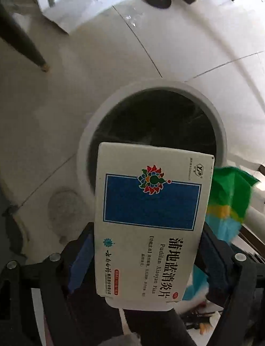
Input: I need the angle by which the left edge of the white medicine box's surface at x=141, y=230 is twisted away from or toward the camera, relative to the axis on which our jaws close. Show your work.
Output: Normal (right, down, forward): [-0.09, 0.10, -0.99]
Line between the fingertips: [1.00, 0.00, -0.07]
Result: Away by 1°.
